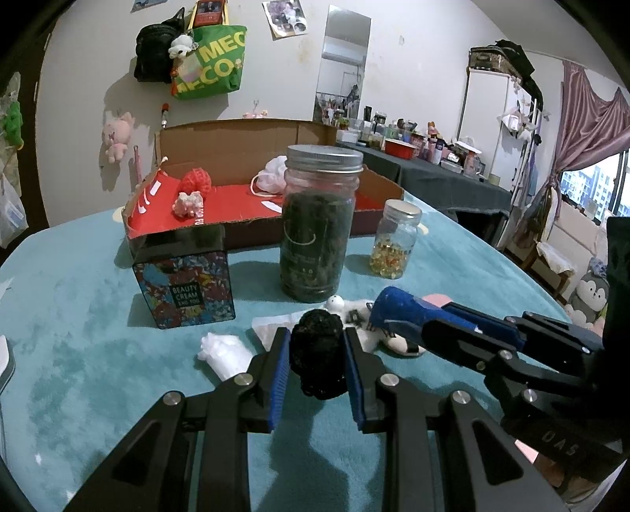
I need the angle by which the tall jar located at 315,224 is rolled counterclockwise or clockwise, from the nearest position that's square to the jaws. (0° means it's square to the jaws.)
Clockwise by 3°
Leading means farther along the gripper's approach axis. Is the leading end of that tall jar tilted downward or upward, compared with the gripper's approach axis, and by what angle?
Downward by 70°
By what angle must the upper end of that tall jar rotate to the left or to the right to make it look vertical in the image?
Turn it to the left by 4°
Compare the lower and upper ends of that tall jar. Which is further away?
The lower end
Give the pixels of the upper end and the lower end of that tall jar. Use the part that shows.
320,145 and 309,303
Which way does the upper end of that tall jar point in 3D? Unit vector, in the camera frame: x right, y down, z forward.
(0.06, -0.85, -0.52)
